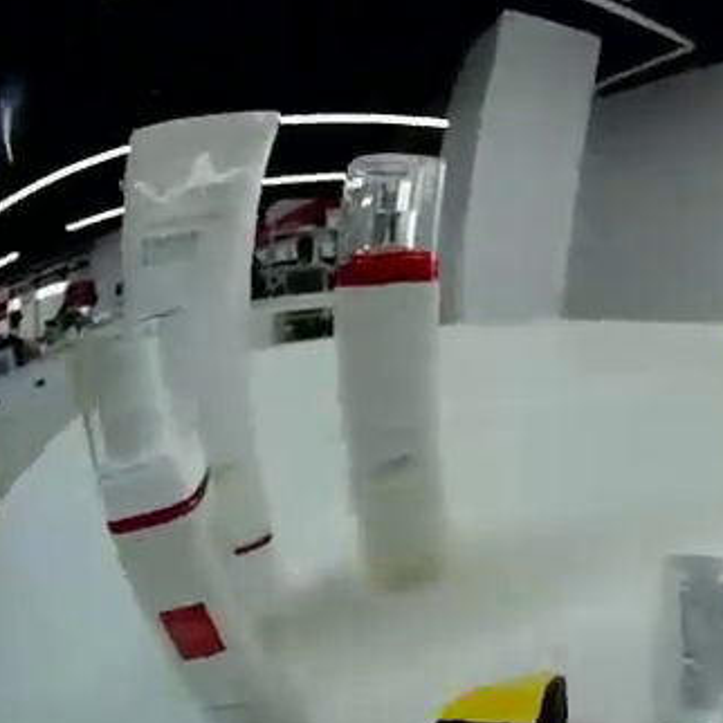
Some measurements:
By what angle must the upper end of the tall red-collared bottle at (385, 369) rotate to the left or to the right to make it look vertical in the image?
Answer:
Turn it right by 2°
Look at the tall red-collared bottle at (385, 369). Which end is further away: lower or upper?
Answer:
Lower
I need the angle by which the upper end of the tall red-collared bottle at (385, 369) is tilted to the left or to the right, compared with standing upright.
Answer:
0°
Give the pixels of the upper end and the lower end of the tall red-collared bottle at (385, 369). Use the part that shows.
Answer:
(396, 155) and (412, 584)
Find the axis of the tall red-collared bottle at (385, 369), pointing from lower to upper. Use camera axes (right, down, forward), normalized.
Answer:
x=-0.07, y=-0.99, z=-0.11
